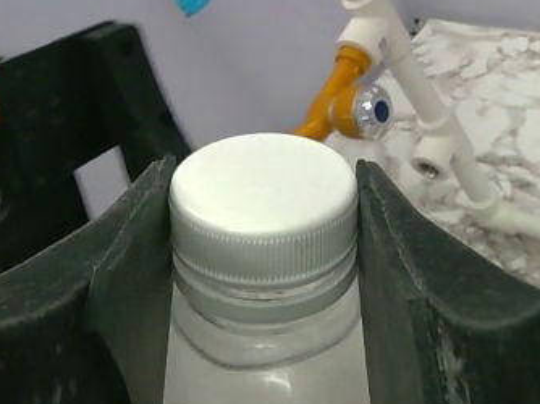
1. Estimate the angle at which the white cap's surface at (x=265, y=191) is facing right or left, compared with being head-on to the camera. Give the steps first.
Normal (right, down, forward): [-0.02, -0.80, -0.60]
Result: Left by 2 deg.
